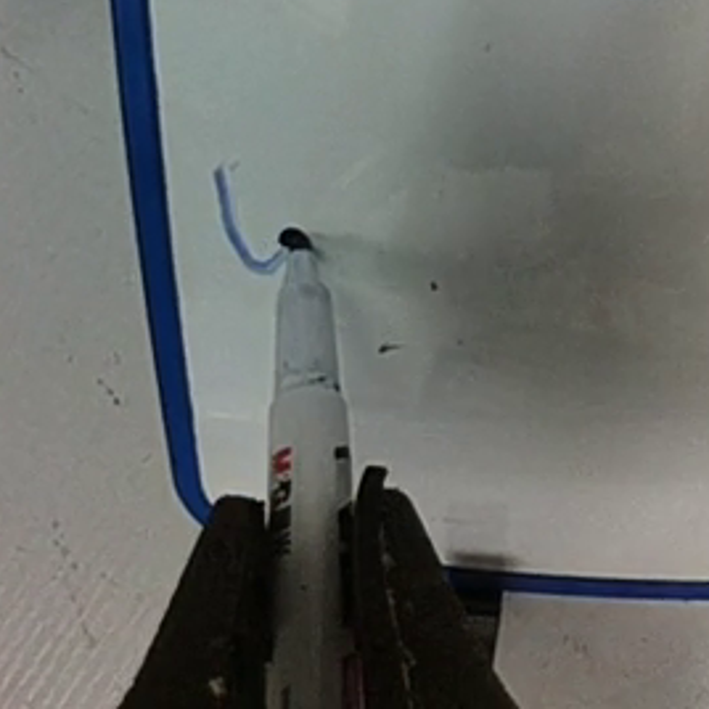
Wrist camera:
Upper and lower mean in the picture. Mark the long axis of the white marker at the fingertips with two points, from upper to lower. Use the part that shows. 308,231 and 307,708
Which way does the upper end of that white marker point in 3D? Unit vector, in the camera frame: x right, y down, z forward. (-0.04, -0.62, 0.79)
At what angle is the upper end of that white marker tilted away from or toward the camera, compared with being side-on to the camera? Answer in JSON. {"direction": "away", "degrees": 49}
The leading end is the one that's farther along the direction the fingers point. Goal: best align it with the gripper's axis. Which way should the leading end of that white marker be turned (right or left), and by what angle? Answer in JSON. {"turn": "none", "degrees": 0}
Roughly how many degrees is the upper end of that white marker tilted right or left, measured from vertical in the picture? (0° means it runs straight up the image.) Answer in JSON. {"direction": "none", "degrees": 0}
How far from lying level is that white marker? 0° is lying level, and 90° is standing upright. 35°.
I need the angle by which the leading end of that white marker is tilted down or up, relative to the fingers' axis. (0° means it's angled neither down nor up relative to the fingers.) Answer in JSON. {"direction": "down", "degrees": 6}
